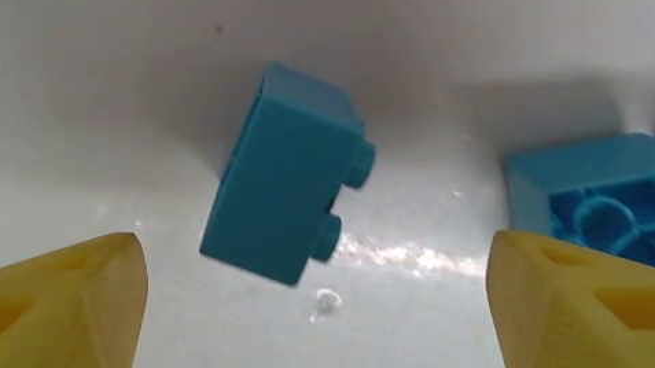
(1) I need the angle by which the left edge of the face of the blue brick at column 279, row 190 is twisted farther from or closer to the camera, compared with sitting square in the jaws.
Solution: 2° closer
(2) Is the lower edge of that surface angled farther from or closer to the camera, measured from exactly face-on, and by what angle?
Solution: 23° farther
